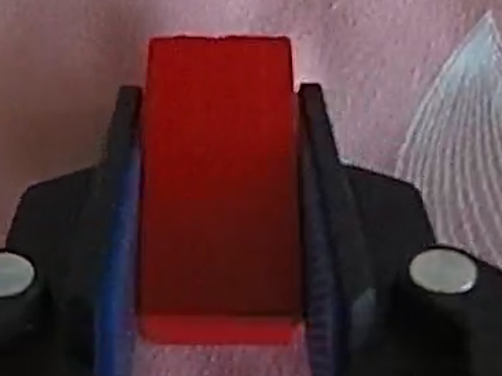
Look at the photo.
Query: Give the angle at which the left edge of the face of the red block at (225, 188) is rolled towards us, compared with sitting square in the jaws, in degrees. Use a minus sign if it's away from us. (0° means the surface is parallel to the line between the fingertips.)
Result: -1
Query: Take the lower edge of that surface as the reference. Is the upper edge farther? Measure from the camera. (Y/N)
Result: Y
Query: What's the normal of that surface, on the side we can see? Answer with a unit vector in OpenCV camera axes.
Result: x=0.02, y=-0.33, z=-0.94
